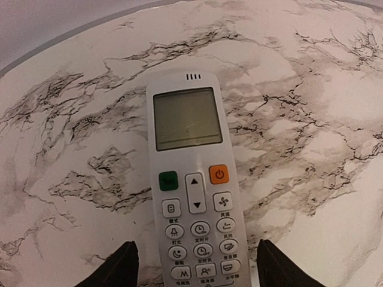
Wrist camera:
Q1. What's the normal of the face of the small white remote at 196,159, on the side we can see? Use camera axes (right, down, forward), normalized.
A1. (-0.04, -0.31, -0.95)

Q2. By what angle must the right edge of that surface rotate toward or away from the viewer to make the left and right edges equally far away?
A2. Turn it 1° away from the viewer

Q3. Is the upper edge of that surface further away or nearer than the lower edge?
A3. Further away

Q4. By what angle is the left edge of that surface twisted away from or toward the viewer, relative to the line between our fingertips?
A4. 0°

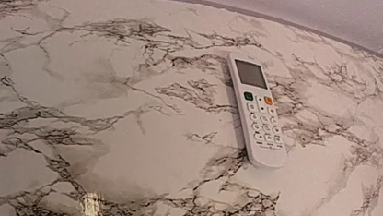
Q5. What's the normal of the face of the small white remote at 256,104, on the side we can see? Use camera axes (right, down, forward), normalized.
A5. (0.35, -0.57, -0.75)

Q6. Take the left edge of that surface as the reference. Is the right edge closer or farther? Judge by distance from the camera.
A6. Farther

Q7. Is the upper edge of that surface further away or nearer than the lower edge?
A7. Further away

